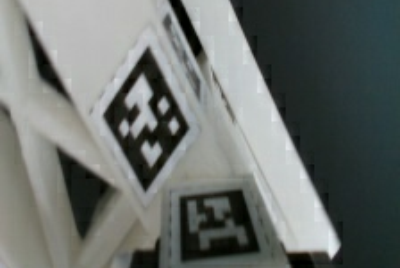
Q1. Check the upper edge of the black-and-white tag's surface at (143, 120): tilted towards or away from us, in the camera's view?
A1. towards us

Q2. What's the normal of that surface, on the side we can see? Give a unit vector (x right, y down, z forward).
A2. x=0.04, y=0.31, z=-0.95

